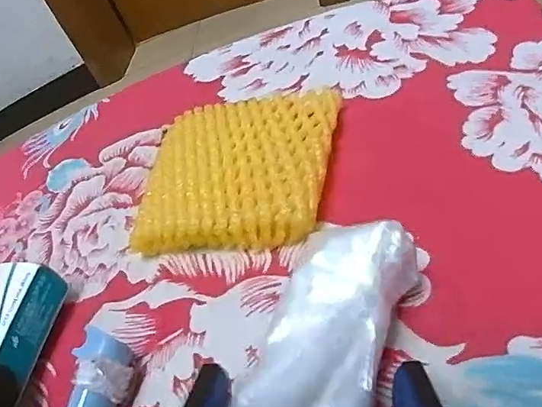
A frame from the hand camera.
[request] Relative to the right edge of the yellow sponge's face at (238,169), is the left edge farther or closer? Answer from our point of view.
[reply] Farther
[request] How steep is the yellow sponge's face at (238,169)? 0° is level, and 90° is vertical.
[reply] 2°
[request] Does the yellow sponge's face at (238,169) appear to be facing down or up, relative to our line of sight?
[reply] Up
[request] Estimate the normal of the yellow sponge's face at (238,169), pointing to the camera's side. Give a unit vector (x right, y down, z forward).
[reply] [-0.33, -0.62, -0.71]
